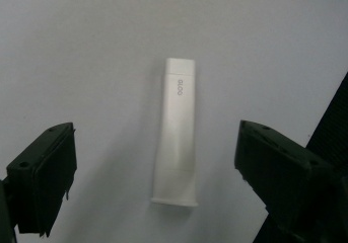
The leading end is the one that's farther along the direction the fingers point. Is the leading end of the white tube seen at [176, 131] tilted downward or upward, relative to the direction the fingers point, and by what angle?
up by 55°

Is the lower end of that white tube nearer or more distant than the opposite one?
nearer

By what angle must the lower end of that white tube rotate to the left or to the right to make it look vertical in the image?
turn it right by 3°

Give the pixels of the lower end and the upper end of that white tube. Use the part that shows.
[172, 204] and [180, 59]

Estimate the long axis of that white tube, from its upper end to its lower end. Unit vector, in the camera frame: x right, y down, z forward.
(-0.06, 0.95, -0.31)

